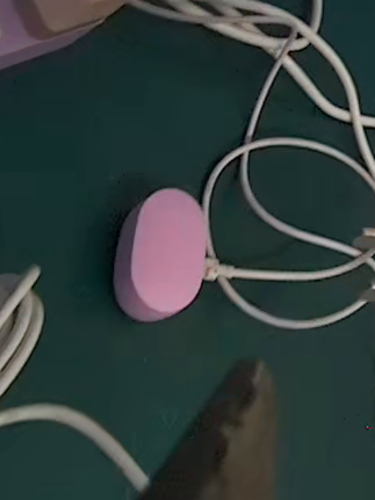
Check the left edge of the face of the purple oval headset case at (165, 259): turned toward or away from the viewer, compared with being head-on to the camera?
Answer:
Toward.
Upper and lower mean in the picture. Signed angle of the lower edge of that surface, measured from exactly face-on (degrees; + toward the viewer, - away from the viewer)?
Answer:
18
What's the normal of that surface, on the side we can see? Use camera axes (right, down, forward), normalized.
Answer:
[0.57, -0.26, -0.78]
